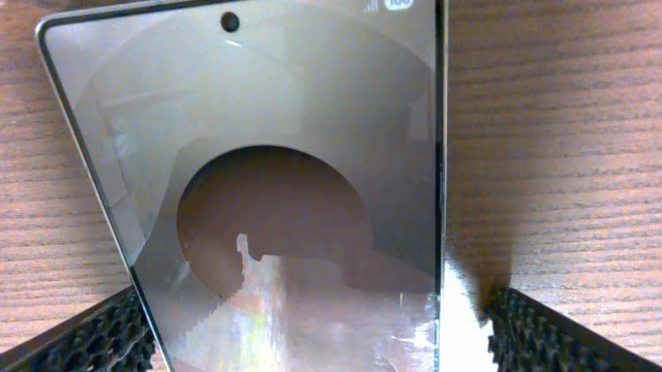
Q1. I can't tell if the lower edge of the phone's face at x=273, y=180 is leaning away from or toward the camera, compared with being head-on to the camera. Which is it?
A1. Away

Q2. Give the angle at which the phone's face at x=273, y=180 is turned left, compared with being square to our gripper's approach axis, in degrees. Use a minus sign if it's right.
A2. 1

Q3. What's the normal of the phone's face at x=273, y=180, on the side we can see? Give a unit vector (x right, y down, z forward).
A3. x=-0.02, y=0.37, z=-0.93

